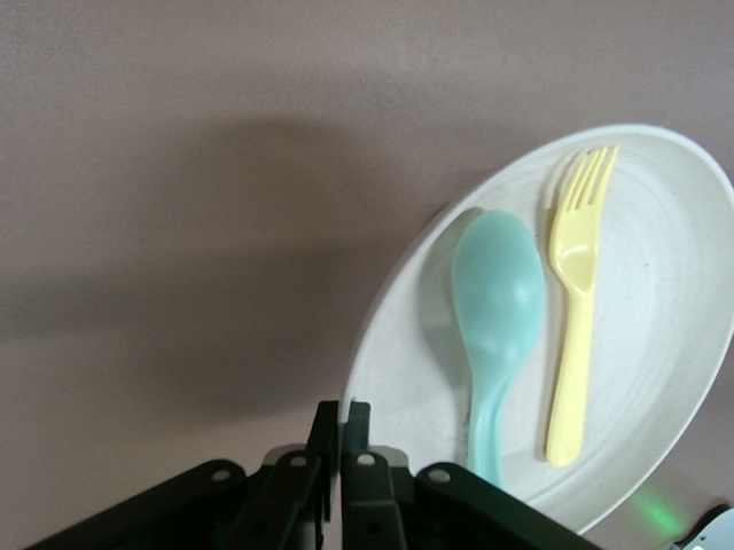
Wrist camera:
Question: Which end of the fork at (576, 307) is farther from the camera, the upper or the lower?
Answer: Lower

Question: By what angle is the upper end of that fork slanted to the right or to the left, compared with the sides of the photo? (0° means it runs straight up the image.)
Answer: Right by 2°

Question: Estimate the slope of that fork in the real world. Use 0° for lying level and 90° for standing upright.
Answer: 3°

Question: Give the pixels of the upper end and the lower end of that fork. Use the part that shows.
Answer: (581, 148) and (569, 469)

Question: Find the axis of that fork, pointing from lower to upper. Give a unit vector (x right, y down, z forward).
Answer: [-0.16, -0.91, -0.39]

